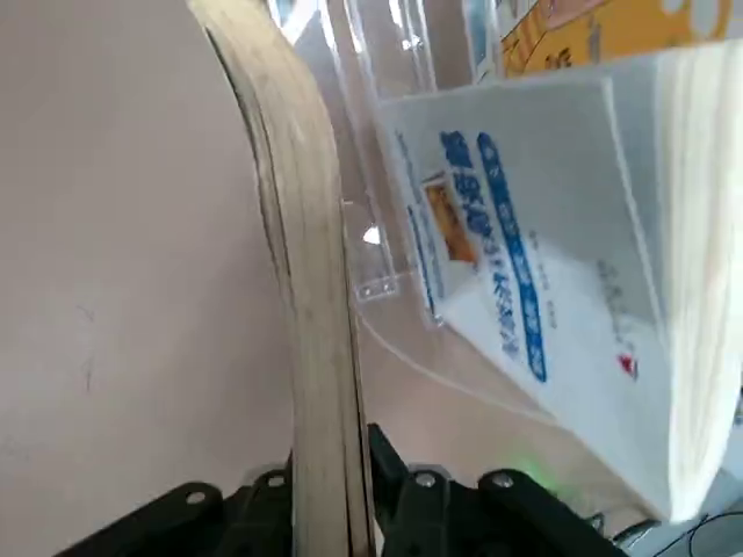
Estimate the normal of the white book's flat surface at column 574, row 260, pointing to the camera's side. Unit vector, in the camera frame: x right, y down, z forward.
(-0.90, 0.40, -0.15)

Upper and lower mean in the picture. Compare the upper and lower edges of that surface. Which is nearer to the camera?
Upper.

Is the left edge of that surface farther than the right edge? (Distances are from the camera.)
Yep.

